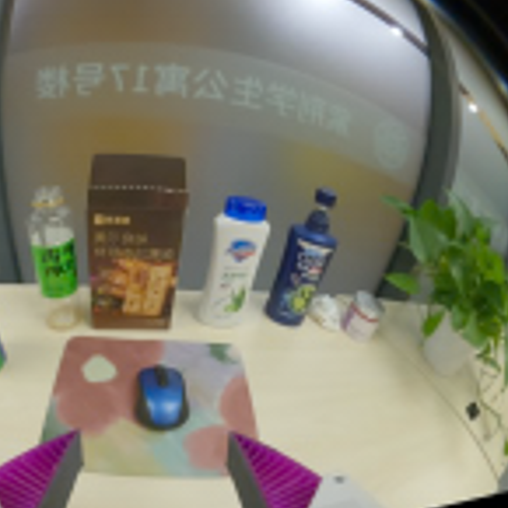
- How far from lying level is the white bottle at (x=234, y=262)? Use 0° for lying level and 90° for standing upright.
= 88°
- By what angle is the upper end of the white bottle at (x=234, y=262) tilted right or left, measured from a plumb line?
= 0°
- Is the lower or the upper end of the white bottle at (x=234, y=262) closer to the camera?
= Upper
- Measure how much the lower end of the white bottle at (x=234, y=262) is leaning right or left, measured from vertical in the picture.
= Left by 14°
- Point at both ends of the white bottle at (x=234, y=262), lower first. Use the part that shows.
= (x=217, y=326) and (x=248, y=197)
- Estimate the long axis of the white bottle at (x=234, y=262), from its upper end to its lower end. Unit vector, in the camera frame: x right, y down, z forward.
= x=-0.25, y=0.88, z=0.40
